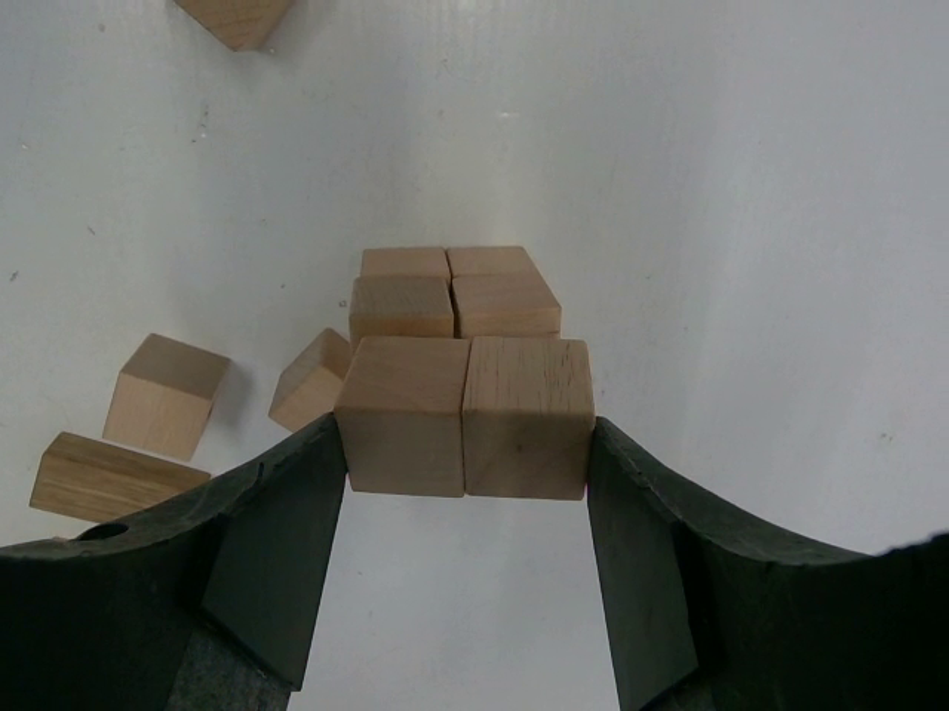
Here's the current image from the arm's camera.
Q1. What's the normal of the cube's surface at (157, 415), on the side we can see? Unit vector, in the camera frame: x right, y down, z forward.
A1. (0.14, 0.47, -0.87)

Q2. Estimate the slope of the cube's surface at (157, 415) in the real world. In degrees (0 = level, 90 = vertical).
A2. 1°

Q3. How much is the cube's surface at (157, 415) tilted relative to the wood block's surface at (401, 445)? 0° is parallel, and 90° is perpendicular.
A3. 14°

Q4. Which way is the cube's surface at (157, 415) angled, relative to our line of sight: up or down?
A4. down

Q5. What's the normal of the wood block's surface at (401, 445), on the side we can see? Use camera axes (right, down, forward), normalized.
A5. (-0.09, 0.54, -0.83)

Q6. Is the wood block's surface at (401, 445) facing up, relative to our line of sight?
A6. no

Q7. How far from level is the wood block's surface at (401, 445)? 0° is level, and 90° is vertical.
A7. 13°

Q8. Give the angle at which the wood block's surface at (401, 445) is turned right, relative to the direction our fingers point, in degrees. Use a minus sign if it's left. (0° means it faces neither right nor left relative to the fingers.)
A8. -4

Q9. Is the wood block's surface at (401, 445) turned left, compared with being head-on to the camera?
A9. yes

